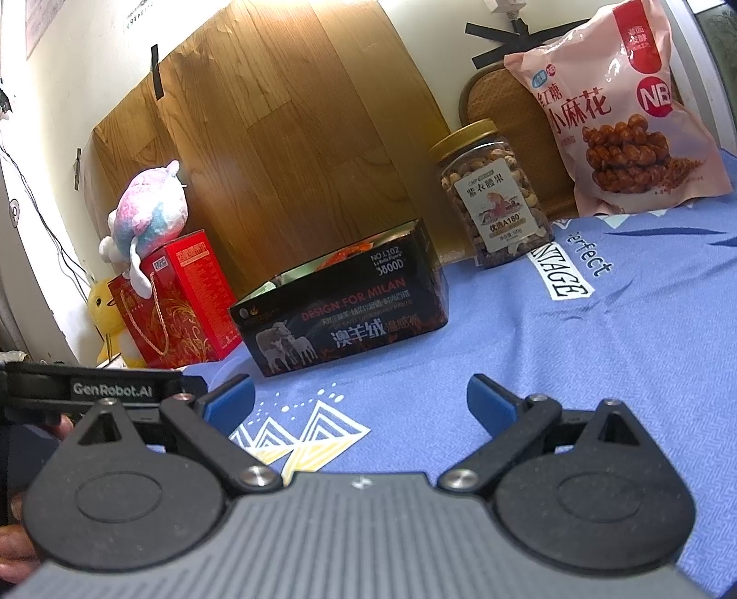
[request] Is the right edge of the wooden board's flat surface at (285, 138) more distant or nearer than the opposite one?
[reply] Nearer.
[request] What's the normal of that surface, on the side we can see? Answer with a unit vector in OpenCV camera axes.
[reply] (-0.23, 0.43, -0.87)
